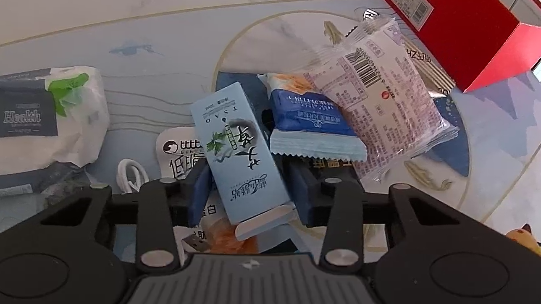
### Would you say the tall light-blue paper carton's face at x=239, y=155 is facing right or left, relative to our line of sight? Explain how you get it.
Normal (right, down, forward): [-0.12, -0.29, -0.95]
Result: Left.

